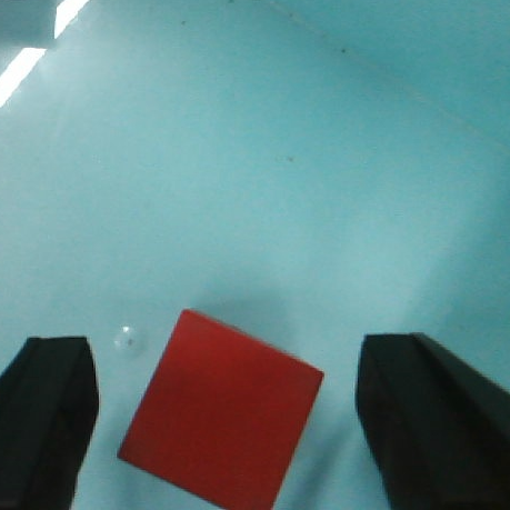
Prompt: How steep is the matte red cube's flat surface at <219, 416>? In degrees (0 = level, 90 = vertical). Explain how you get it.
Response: Normal (right, down, forward): (0.10, -0.12, -0.99)
Up: (0.09, -0.08, -0.99)
Result: 2°.

